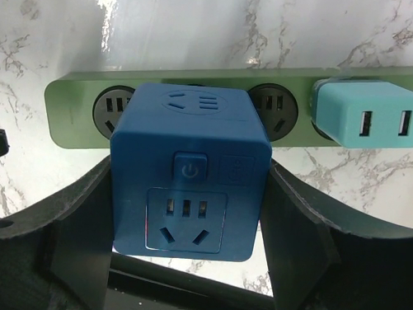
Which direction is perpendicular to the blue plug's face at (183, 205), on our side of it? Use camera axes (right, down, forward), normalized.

[0.03, 0.44, -0.90]

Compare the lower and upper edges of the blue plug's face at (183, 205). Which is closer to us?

the upper edge

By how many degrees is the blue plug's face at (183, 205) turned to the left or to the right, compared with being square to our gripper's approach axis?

1° to the left

